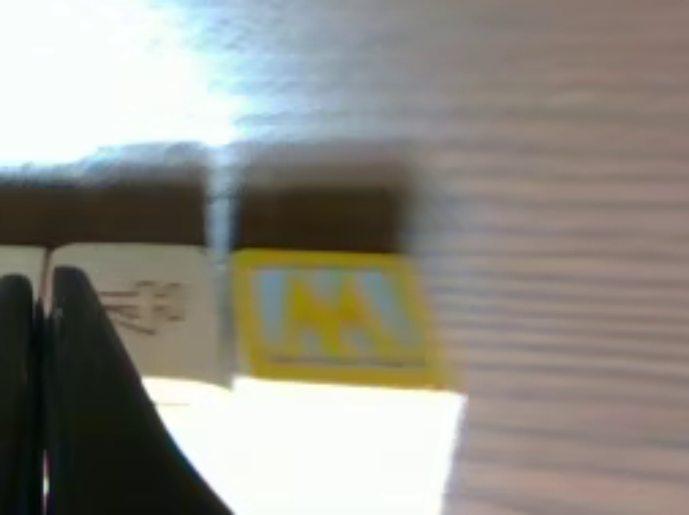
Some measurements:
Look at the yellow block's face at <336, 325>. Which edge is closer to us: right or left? left
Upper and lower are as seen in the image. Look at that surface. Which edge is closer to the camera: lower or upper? lower
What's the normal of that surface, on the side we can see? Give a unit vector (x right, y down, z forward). (0.15, -0.75, -0.64)
